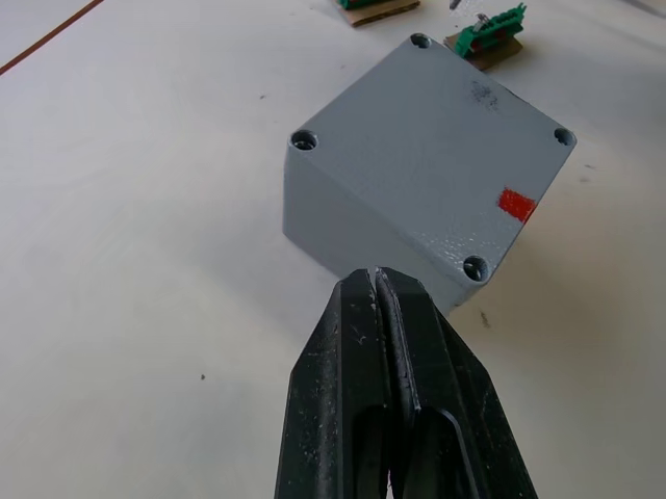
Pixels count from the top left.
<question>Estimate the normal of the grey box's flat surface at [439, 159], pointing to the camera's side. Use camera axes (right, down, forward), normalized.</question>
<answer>(0.17, -0.41, -0.89)</answer>
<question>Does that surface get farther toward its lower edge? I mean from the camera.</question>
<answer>no</answer>
